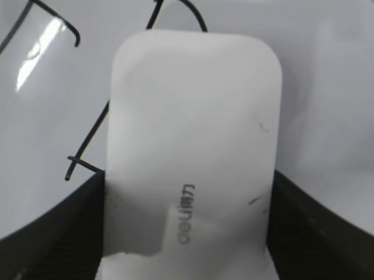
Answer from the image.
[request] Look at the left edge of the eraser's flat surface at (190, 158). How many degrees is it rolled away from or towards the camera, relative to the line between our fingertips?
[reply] 3° away from the camera
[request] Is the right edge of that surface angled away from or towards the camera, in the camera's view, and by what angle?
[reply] 1° towards the camera
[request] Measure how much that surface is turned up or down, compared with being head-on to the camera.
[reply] 10° down
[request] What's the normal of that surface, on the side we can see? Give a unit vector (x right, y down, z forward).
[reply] (-0.02, 0.11, -0.99)
